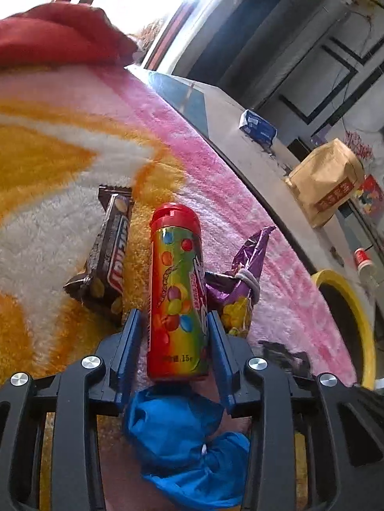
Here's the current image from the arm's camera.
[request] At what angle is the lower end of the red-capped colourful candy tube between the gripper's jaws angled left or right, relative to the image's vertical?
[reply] Right by 1 degree.
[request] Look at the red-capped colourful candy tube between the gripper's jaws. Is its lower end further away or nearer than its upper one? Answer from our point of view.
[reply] Nearer.
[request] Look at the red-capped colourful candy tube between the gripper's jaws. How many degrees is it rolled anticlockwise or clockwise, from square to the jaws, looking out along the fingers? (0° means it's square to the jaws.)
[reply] Anticlockwise by 1 degree.
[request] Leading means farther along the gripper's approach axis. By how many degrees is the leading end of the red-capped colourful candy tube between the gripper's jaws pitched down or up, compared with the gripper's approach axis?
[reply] Up by 50 degrees.
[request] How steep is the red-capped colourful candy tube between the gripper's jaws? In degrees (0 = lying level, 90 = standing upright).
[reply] 7 degrees.
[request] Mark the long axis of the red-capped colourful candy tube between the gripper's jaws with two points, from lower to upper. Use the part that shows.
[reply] column 177, row 382 and column 175, row 202
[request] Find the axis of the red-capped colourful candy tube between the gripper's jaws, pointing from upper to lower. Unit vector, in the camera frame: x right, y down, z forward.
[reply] [0.04, 0.91, -0.42]
